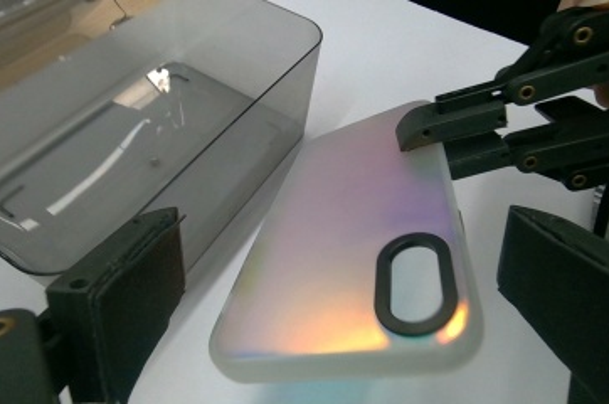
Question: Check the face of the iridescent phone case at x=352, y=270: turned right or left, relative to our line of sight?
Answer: left

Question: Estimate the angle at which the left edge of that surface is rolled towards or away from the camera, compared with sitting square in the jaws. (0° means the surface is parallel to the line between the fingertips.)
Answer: away by 26 degrees

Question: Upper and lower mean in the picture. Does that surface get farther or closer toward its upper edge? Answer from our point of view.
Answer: farther

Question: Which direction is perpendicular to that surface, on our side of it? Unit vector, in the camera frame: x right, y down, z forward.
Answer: (-0.44, -0.78, -0.44)

